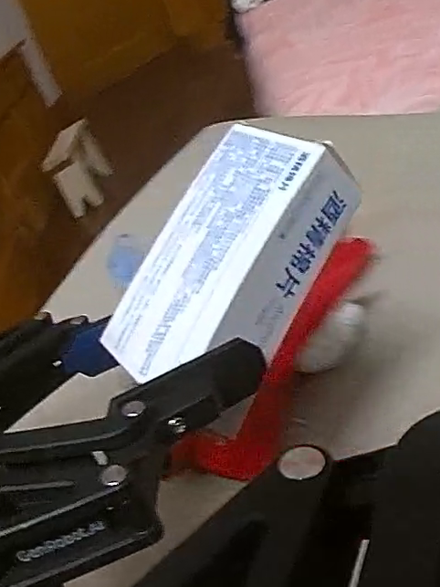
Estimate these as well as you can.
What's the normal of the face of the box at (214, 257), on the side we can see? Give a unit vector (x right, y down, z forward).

x=-0.62, y=-0.41, z=-0.67

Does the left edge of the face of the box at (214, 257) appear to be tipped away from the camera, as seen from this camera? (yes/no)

Yes

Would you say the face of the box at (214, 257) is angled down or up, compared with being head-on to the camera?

Up

